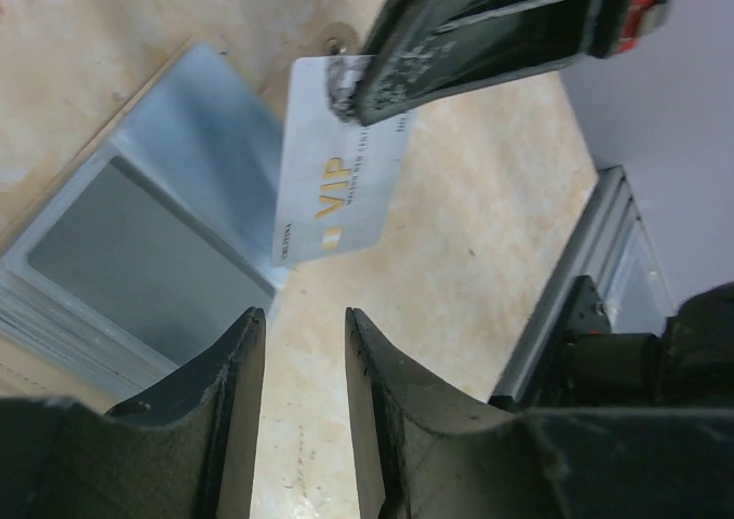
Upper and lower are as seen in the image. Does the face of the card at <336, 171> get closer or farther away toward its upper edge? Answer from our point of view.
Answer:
Closer
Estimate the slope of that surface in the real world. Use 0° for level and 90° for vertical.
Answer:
46 degrees
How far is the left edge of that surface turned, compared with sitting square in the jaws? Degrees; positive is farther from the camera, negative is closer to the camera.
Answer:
-26
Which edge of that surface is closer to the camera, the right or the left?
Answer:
Left
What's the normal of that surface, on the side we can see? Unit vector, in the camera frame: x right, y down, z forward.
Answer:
x=0.52, y=0.61, z=-0.60
